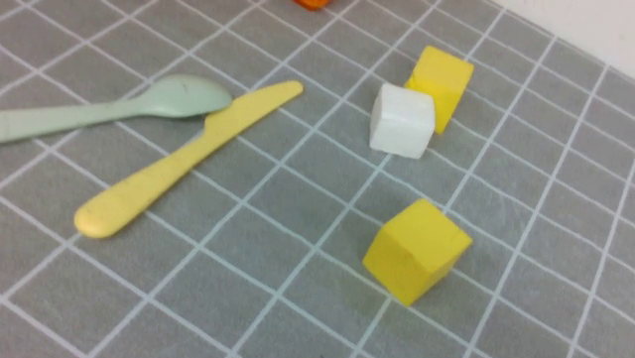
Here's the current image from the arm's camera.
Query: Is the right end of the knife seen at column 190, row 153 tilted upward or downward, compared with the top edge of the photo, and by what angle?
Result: 37° up
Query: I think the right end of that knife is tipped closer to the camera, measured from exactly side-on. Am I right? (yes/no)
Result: no
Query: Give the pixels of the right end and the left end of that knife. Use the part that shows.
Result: column 295, row 74 and column 82, row 234
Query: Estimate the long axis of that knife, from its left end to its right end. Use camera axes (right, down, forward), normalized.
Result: (0.51, -0.51, 0.69)
